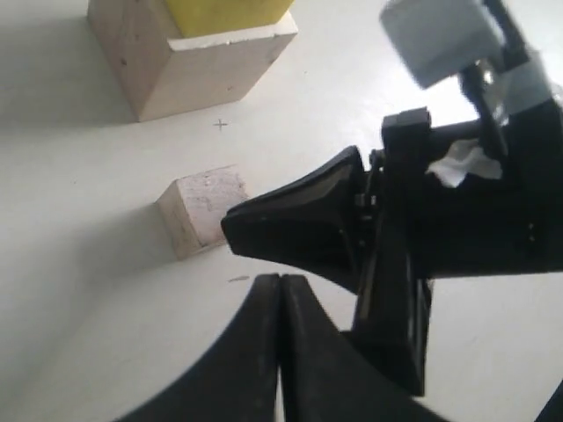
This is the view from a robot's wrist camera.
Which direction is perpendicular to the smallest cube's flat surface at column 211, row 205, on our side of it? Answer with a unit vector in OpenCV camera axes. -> x=0.50, y=-0.27, z=-0.82
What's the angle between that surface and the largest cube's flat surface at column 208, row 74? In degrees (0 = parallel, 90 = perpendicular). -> 90 deg
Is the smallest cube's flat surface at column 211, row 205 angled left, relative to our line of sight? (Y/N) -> N
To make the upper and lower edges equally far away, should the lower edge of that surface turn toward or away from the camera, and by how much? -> turn it away from the camera by 18 deg
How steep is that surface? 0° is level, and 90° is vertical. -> 2 deg
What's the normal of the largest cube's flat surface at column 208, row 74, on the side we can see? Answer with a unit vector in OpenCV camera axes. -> x=0.42, y=0.90, z=-0.05
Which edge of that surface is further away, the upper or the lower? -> the lower edge
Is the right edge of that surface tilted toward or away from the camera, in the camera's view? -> away from the camera
